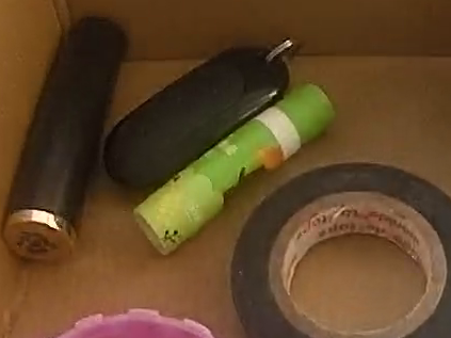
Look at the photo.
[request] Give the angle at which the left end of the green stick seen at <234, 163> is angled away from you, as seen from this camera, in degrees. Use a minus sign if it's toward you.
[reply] -18
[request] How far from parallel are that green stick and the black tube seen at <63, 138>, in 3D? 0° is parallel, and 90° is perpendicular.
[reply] 44 degrees
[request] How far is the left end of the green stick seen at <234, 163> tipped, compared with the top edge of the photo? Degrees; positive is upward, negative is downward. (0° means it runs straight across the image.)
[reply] -38
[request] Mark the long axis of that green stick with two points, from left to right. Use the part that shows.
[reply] <145, 236> and <326, 93>
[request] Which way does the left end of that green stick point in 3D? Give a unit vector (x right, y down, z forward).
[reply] x=-0.76, y=0.58, z=-0.29
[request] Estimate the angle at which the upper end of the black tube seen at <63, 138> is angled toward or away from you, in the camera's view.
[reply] away from me by 37 degrees
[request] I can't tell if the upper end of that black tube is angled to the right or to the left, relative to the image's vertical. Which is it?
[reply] to the right
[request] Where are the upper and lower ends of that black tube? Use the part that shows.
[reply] <103, 16> and <32, 263>
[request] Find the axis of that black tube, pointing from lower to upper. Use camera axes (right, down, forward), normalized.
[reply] x=0.11, y=-0.80, z=0.59
